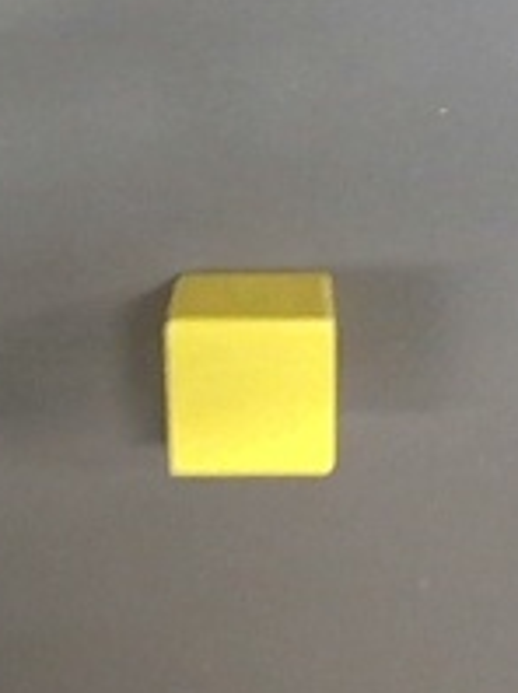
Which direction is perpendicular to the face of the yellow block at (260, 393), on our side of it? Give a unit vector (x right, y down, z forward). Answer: x=-0.03, y=0.30, z=-0.95
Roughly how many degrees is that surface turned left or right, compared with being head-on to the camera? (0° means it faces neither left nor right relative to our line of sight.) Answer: 2 degrees left.
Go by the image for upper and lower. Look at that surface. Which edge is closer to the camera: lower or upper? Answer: The upper edge.
